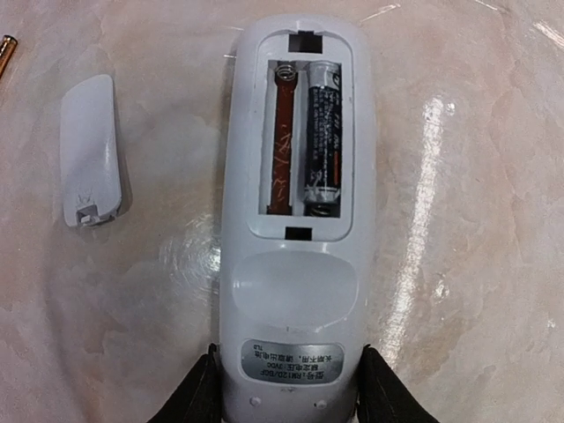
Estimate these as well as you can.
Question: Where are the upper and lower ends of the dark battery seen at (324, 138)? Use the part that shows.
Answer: (324, 61) and (322, 216)

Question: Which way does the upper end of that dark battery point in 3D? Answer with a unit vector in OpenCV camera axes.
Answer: (0.05, -1.00, 0.09)

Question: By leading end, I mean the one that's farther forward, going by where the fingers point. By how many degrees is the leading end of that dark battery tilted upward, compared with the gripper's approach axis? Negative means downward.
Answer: 59

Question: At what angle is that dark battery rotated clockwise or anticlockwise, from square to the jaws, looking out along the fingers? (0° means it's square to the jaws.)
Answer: 5 degrees clockwise.

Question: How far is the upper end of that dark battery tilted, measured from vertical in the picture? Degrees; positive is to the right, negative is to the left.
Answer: 1

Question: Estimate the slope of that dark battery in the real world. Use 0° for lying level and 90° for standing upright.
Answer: 1 degree.

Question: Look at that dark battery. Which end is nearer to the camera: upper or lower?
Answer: The lower end.

